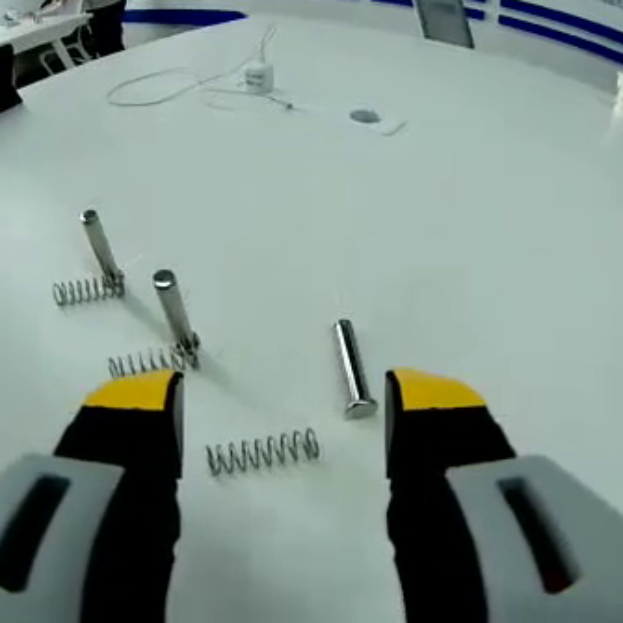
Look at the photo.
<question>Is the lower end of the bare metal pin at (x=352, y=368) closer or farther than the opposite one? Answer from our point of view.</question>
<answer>Closer.</answer>
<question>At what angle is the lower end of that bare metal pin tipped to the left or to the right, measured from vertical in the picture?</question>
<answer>12° right.</answer>
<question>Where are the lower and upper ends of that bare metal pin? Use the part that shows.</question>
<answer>(x=363, y=417) and (x=341, y=319)</answer>
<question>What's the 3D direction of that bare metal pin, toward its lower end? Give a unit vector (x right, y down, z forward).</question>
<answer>[0.11, 0.71, -0.69]</answer>
